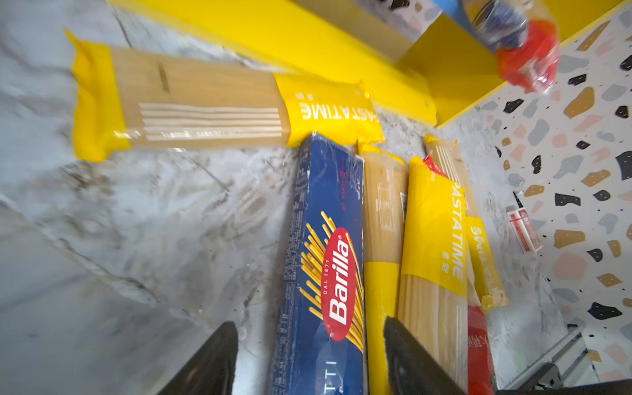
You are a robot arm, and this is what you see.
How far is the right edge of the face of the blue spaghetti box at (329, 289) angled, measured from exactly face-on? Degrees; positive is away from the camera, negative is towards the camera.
28
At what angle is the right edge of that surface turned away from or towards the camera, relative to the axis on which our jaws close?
23° away
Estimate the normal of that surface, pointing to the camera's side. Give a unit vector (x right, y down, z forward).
x=0.41, y=-0.35, z=-0.84
